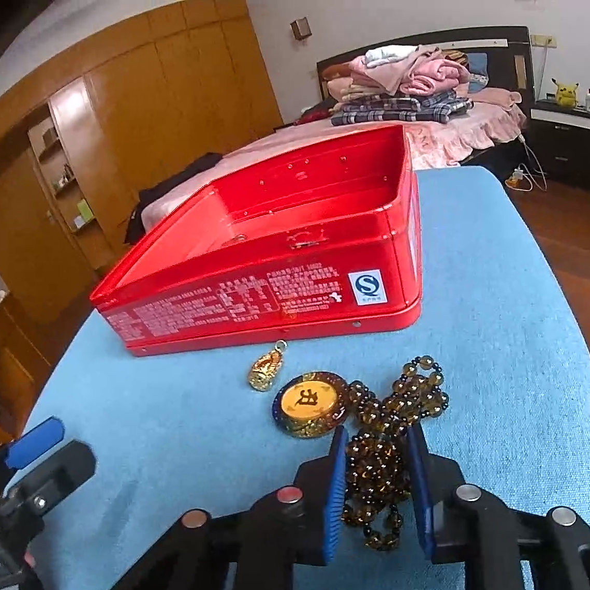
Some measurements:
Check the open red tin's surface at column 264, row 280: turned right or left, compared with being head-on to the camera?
left

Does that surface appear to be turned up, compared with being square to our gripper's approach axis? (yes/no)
no

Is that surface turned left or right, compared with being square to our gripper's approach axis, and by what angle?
left by 5 deg

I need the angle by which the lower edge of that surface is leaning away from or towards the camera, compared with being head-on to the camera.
away by 39 deg

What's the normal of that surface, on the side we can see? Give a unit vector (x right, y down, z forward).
x=-0.26, y=0.62, z=-0.74

